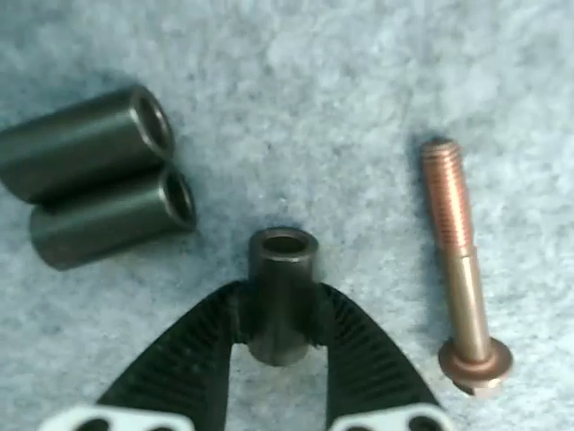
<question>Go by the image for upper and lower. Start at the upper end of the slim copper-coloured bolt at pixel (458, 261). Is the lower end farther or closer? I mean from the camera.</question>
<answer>Farther.</answer>
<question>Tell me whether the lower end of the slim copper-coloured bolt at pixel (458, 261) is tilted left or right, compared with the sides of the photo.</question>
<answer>Right.</answer>
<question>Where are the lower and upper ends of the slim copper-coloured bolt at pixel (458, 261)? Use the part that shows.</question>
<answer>(482, 395) and (437, 139)</answer>
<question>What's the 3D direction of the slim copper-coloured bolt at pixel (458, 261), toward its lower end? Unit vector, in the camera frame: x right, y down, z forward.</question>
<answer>x=0.29, y=0.90, z=0.31</answer>
